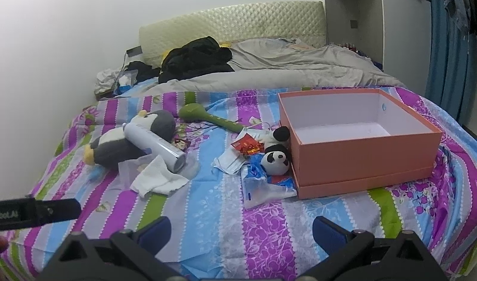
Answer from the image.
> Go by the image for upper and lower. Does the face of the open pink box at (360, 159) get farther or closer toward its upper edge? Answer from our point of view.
Closer
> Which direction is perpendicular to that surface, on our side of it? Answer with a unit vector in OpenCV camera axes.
[-0.05, 0.43, -0.90]
